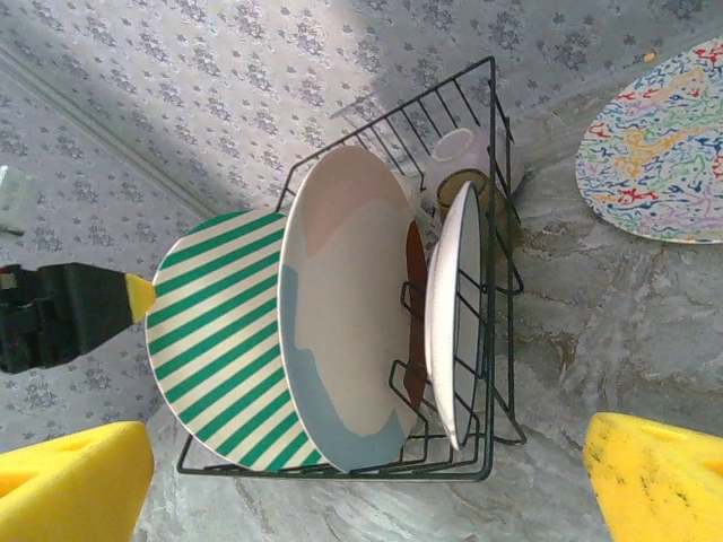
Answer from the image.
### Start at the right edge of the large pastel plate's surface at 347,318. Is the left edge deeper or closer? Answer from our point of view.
closer

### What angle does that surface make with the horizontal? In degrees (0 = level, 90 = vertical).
76 deg

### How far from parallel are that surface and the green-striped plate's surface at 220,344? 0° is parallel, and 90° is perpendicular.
30 deg

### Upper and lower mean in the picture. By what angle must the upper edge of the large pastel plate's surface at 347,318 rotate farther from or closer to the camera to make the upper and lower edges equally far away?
turn it closer to the camera by 1 deg

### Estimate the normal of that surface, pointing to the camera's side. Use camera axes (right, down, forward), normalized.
x=0.88, y=-0.06, z=-0.46

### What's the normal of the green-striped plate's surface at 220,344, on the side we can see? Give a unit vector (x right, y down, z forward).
x=0.57, y=-0.34, z=-0.75

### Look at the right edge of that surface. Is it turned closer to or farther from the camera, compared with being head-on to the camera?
farther

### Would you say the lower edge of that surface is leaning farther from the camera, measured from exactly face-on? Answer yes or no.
no

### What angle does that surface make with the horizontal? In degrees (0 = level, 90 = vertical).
75 deg

